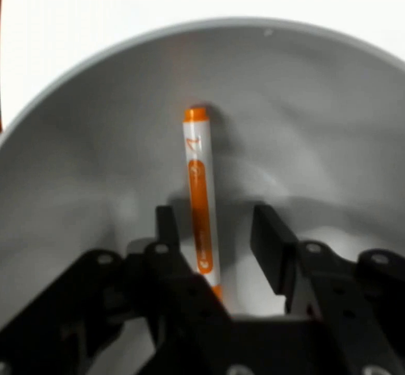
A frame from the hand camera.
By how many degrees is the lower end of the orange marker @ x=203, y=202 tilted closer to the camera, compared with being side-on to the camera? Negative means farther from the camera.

-23

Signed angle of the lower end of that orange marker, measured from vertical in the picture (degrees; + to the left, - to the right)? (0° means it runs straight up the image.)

-5

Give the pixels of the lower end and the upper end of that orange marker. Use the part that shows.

x=211, y=299 and x=195, y=107

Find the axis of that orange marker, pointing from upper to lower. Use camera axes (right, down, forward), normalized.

x=0.08, y=0.94, z=0.34

